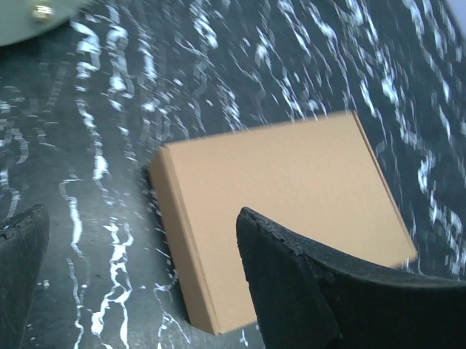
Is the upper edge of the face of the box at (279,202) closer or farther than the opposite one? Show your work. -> Normal (right, down, forward): (0.47, -0.27, -0.84)
Result: Farther
